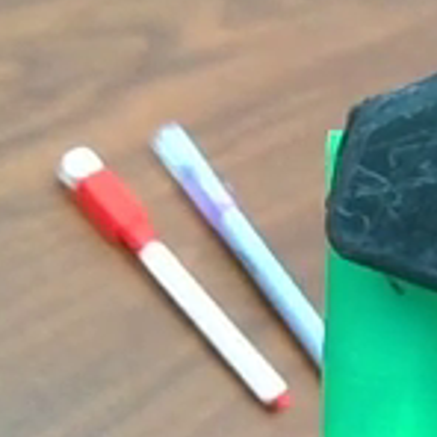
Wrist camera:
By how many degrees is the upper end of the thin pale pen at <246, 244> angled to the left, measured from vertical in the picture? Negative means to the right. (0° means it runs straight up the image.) 37
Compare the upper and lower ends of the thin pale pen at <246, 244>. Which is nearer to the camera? Lower
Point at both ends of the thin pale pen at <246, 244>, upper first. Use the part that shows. <159, 129> and <328, 353>
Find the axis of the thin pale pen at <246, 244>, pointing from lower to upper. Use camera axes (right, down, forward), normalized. x=-0.57, y=-0.75, z=0.33
